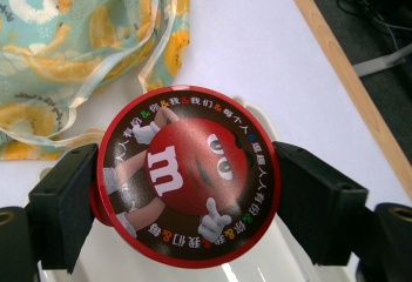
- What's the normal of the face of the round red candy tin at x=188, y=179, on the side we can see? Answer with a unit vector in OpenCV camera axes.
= [0.23, -0.21, -0.95]
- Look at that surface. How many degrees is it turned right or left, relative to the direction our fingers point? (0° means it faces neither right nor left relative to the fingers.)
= 4° right
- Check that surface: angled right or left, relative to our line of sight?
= right
